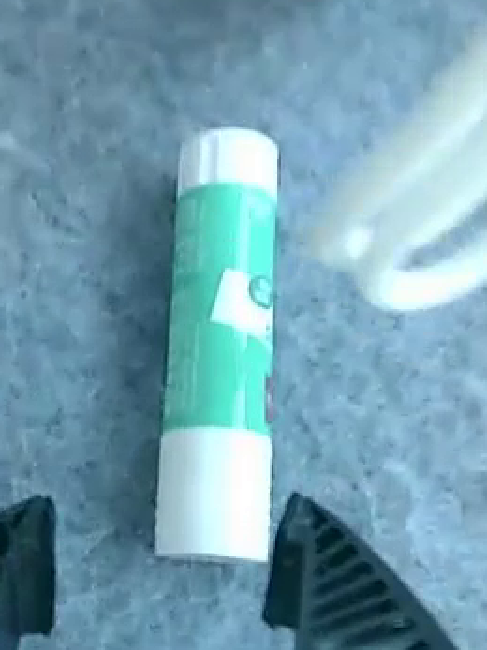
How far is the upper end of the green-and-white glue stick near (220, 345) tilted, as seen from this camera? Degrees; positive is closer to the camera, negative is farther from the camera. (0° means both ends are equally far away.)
-20
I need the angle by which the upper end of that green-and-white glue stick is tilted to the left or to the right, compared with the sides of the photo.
Right by 1°.
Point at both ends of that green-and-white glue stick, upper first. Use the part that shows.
(224, 128) and (217, 559)
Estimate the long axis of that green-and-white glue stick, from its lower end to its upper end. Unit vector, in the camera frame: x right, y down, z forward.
(0.00, -0.94, 0.35)
